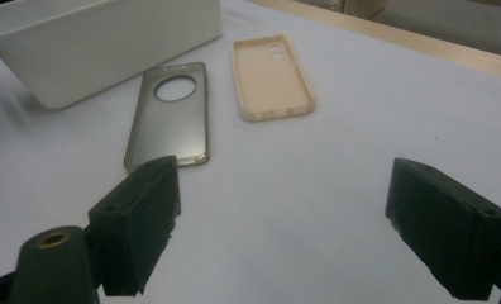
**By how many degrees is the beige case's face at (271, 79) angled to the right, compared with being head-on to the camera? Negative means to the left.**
-4

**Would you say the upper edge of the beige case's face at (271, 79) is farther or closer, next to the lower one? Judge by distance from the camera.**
farther

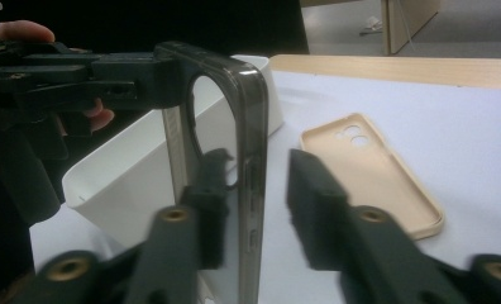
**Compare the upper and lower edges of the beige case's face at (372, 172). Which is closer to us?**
the lower edge

